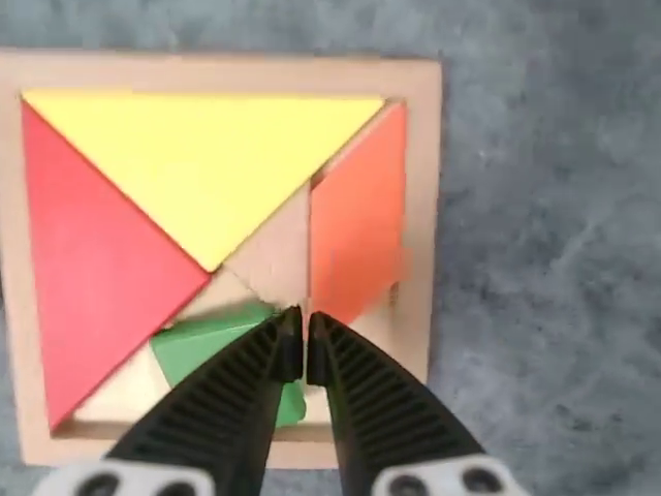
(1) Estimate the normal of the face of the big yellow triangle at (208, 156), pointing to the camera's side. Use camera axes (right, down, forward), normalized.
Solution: [0.01, 0.13, -0.99]
